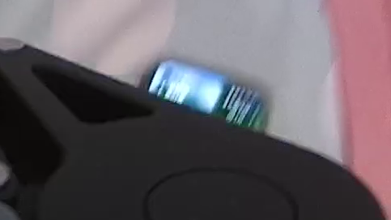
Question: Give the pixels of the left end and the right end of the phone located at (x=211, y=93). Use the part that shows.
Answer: (x=151, y=70) and (x=270, y=115)

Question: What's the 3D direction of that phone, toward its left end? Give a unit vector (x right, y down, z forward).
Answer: x=-0.85, y=-0.34, z=-0.41

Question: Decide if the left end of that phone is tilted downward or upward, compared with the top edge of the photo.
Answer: Upward.

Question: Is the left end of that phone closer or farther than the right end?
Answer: Closer.

